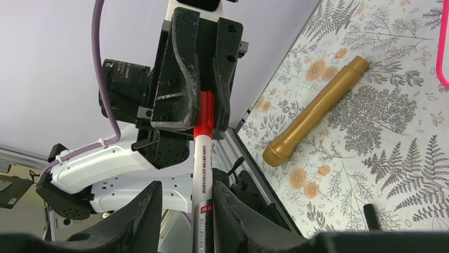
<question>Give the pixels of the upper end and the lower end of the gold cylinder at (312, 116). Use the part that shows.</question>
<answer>(365, 60) and (267, 163)</answer>
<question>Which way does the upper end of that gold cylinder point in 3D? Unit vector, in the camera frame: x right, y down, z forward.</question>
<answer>[0.58, -0.75, -0.32]</answer>
